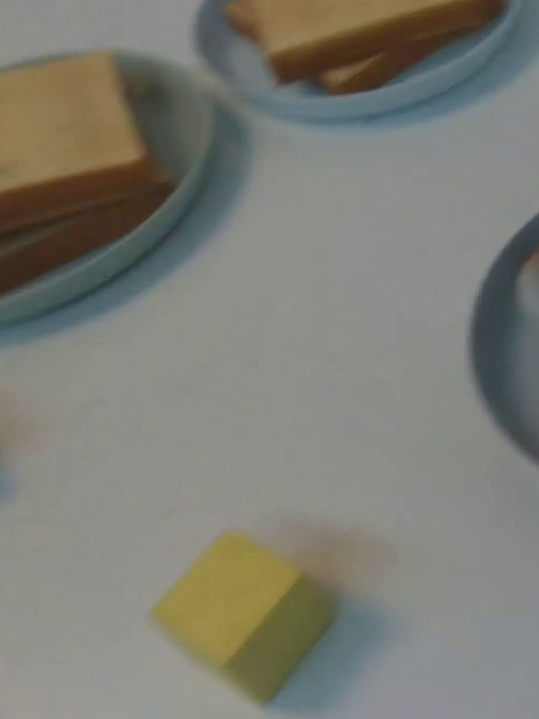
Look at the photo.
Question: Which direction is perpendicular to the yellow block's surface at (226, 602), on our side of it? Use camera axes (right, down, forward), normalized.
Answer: (-0.35, -0.63, -0.69)

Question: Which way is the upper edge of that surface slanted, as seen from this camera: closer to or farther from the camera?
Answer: farther

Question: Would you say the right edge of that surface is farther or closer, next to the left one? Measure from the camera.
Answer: closer

